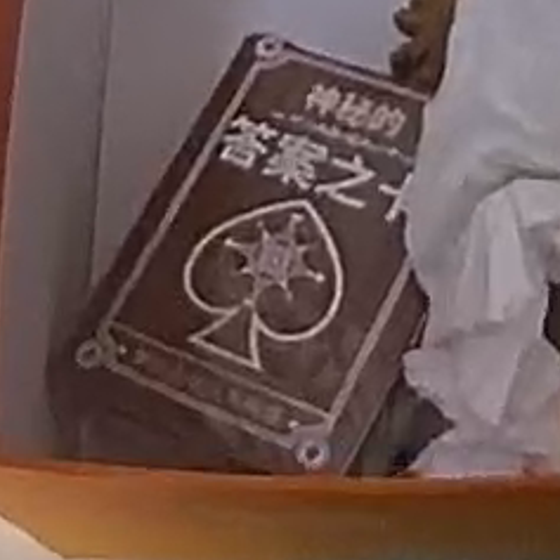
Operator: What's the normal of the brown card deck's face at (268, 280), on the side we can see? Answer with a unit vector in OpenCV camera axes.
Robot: [-0.19, -0.40, -0.90]
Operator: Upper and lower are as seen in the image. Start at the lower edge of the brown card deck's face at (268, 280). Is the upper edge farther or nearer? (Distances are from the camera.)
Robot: farther
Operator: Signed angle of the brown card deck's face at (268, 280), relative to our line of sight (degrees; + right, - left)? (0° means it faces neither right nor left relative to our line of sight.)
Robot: -12
